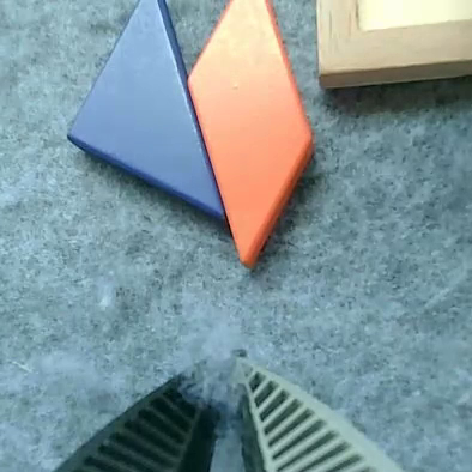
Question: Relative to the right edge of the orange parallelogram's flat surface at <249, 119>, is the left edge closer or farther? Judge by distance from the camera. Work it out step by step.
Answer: Normal (right, down, forward): (-0.16, -0.15, -0.97)
Result: Farther.

